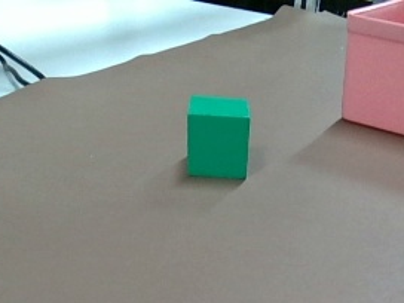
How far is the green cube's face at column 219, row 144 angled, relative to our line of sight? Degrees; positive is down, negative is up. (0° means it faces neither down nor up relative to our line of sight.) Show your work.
Normal (right, down, forward): (-0.06, 0.38, -0.92)
Result: 21

